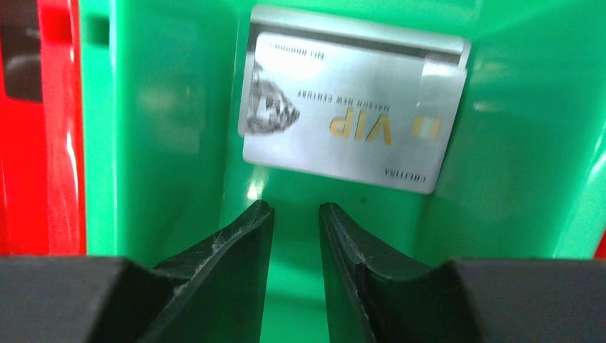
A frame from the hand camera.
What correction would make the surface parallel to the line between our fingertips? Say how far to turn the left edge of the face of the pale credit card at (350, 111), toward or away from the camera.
turn it toward the camera by 5 degrees
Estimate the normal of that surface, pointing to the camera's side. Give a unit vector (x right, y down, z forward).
[-0.07, 0.27, -0.96]
